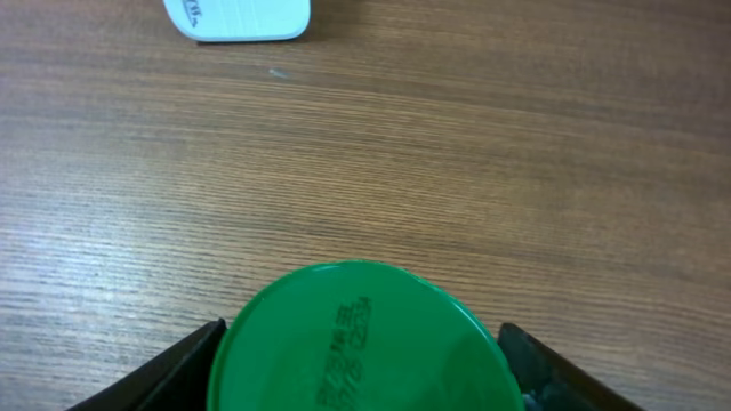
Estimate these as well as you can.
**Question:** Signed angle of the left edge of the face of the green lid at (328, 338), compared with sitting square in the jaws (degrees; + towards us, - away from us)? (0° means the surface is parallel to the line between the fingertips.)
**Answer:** 19

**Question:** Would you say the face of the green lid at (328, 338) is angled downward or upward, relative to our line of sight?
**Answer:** Up

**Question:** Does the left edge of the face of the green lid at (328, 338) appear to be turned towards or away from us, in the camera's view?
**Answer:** Towards

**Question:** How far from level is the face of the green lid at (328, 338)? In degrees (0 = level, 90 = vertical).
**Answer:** 22 degrees

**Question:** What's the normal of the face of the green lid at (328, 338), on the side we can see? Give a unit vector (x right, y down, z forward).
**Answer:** (0.33, -0.66, -0.68)

